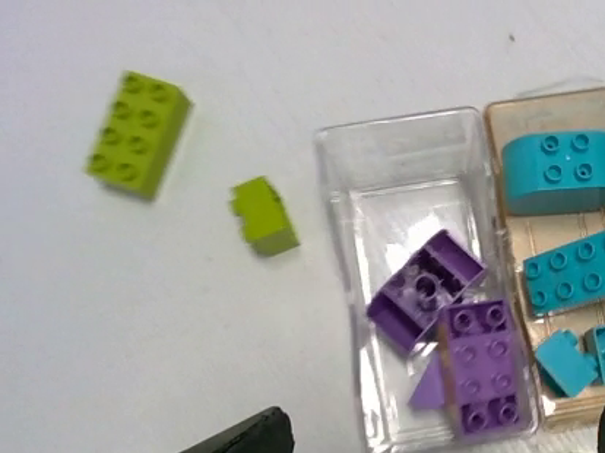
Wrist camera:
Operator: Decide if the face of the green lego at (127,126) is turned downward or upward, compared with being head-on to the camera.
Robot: up
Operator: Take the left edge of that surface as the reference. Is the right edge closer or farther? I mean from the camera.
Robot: closer
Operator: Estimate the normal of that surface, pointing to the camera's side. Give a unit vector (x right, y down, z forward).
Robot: x=-0.21, y=-0.31, z=-0.93
